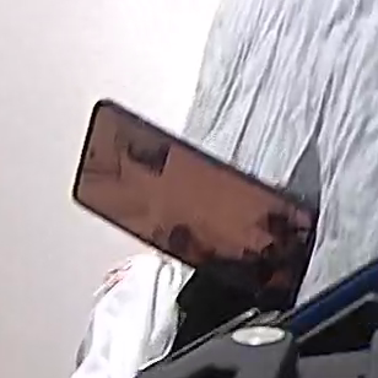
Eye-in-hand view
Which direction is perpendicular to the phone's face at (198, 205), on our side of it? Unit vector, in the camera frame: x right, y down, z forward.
(-0.42, 0.24, -0.87)
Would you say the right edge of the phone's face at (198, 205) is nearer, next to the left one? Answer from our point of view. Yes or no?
Yes.
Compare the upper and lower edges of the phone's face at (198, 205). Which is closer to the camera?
Upper.
